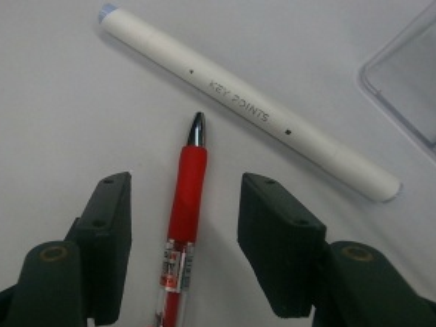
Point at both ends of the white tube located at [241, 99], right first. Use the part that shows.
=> [395, 195] and [100, 12]
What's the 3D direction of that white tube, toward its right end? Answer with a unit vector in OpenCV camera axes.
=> [0.83, 0.56, -0.02]
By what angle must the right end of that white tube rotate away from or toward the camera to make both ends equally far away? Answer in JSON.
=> {"turn": "away", "degrees": 5}
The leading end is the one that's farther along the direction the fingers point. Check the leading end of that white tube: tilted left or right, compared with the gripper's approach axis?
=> Left
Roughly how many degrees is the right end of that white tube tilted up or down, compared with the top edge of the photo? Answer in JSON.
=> {"direction": "down", "degrees": 32}
